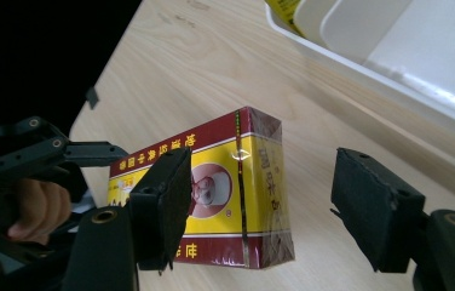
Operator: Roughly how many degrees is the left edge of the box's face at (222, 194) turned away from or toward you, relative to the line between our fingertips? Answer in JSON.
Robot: {"direction": "away", "degrees": 36}
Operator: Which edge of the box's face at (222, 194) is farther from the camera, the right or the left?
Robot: the left edge
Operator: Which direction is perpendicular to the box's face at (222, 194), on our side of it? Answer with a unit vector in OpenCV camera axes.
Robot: (-0.61, -0.19, -0.77)
